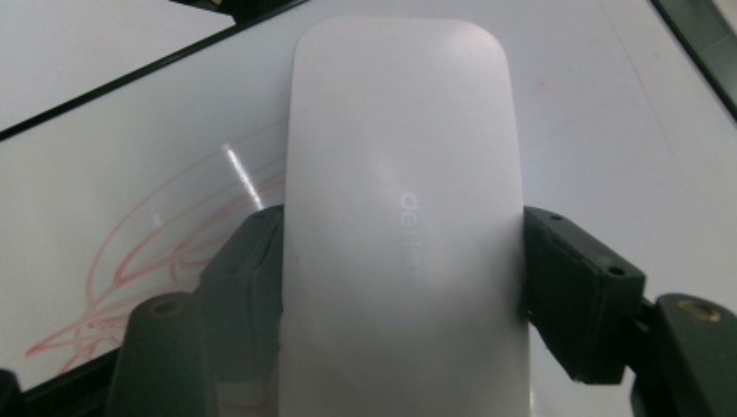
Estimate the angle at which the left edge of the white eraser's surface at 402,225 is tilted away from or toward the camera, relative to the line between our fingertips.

2° toward the camera.

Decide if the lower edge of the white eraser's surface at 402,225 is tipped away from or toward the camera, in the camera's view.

Toward the camera.

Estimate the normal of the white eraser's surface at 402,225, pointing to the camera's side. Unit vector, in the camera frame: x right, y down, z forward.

(0.04, -0.20, -0.98)

